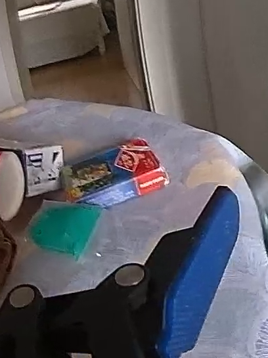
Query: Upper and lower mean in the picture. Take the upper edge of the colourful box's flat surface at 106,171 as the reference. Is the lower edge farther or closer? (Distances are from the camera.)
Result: closer
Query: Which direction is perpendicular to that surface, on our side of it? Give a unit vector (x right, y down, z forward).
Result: x=-0.26, y=-0.79, z=-0.56
